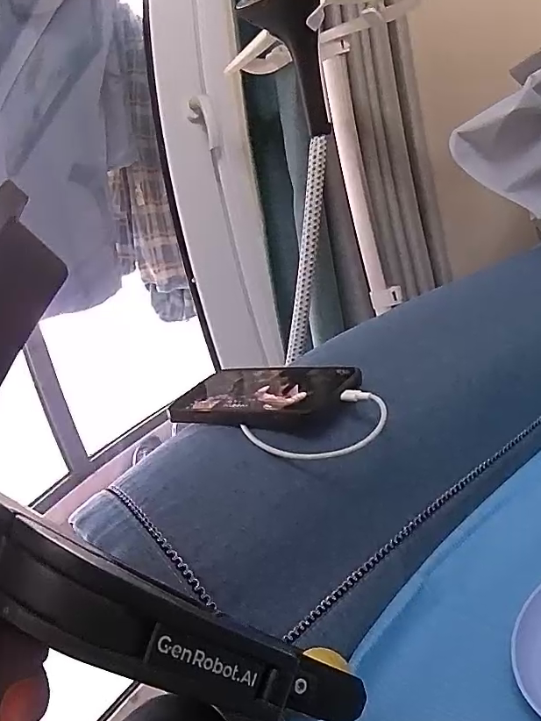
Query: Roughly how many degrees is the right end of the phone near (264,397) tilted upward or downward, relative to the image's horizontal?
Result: 4° up
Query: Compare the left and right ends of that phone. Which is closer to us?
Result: right
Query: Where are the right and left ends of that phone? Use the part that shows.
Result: (360,391) and (169,405)
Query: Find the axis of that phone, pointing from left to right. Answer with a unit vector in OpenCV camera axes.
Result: x=0.84, y=-0.04, z=-0.54
